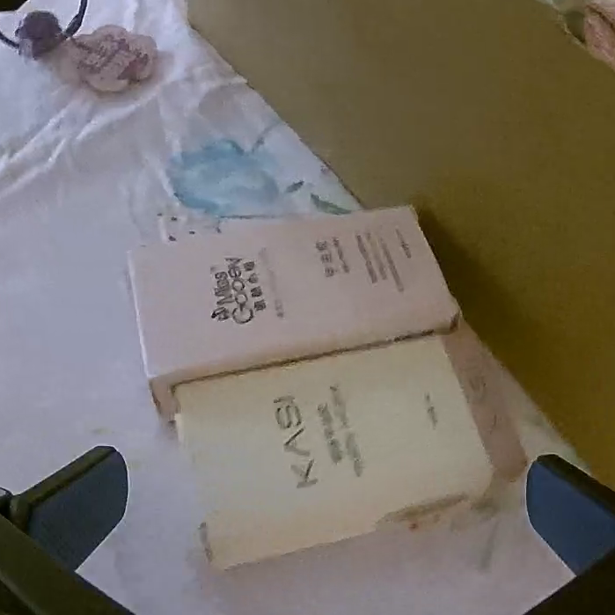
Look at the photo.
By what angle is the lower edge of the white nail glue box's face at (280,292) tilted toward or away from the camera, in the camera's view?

Toward by 33 degrees

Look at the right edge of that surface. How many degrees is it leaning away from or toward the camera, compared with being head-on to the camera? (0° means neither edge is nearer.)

Away by 2 degrees

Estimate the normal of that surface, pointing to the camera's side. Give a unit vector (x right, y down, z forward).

[0.07, -0.53, -0.85]

